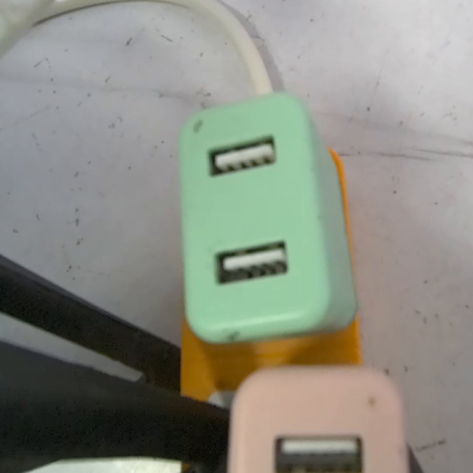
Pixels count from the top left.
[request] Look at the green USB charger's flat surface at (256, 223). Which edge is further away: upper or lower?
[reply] Upper.
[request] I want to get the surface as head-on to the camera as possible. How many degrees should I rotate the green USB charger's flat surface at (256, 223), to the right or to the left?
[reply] Turn it right by 17°.
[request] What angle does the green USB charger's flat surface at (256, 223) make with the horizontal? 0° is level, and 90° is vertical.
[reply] 3°.
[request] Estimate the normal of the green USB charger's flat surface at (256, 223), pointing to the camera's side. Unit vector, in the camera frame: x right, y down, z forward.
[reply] [-0.33, -0.21, -0.92]
